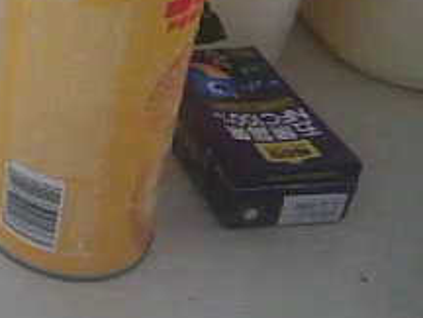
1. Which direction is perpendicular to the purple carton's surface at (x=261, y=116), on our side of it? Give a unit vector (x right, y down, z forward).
x=0.20, y=-0.78, z=-0.59
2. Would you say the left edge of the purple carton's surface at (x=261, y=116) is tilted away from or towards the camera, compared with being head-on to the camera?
Towards the camera
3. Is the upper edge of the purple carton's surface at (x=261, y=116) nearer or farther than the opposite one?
Farther
